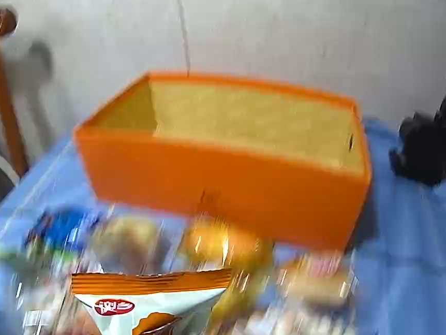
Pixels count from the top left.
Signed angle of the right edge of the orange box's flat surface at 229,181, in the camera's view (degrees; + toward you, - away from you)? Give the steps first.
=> Normal (right, down, forward): [-0.28, 0.56, -0.78]
Result: 19
